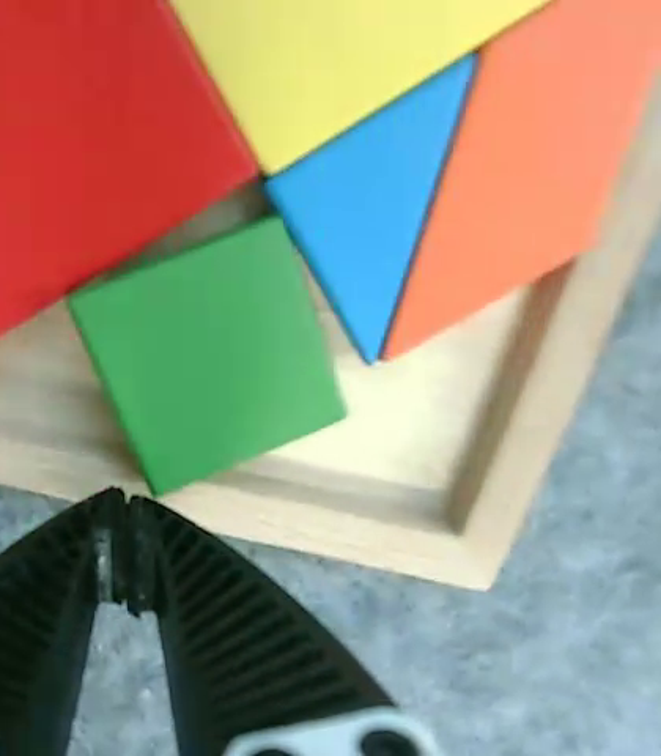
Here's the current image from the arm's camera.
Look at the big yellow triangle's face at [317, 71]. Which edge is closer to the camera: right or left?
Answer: the left edge
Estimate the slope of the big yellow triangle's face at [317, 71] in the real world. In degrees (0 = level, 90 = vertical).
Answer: 1°
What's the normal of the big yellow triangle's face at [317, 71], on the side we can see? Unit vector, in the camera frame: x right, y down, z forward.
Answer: x=0.20, y=0.29, z=-0.94
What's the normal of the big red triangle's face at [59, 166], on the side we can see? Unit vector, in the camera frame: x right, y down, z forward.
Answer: x=0.17, y=0.32, z=-0.93
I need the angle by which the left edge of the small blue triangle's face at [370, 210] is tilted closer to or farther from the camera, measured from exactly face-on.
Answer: closer to the camera by 14°
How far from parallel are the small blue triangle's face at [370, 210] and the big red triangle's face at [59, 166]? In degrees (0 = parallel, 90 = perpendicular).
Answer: 2°
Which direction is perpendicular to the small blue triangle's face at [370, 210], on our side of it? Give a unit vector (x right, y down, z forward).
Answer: x=0.19, y=0.31, z=-0.93
